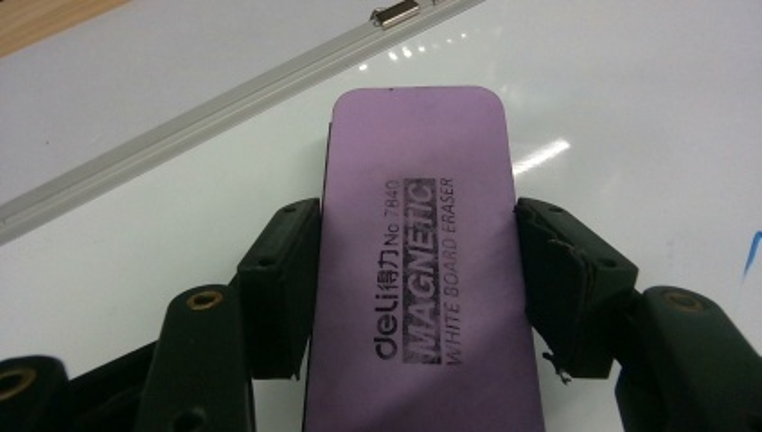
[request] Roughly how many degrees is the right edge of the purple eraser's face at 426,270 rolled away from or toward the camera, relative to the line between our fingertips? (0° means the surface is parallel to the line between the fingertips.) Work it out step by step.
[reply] Normal (right, down, forward): x=-0.04, y=-0.42, z=-0.91
Line between the fingertips: x=1.00, y=0.00, z=0.00
Result: toward by 2 degrees
